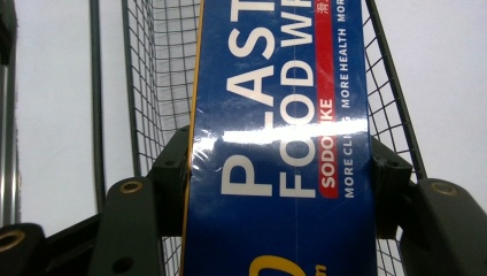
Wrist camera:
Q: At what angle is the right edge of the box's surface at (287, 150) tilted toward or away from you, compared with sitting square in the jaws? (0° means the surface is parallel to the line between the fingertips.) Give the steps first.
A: Normal (right, down, forward): [-0.05, -0.20, -0.98]
Line between the fingertips: [1.00, 0.00, 0.00]
Result: 3 degrees toward.
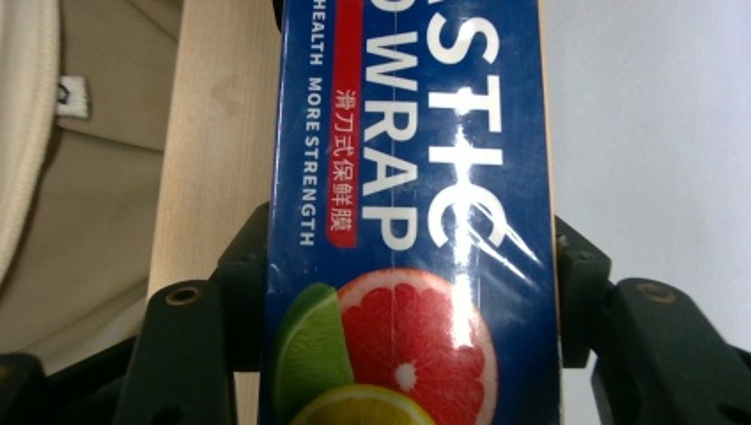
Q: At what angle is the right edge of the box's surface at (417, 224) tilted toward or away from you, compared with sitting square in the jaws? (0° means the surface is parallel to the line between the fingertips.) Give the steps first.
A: Normal (right, down, forward): [0.03, -0.12, -0.99]
Line between the fingertips: [1.00, 0.01, 0.01]
Result: 1 degree away.
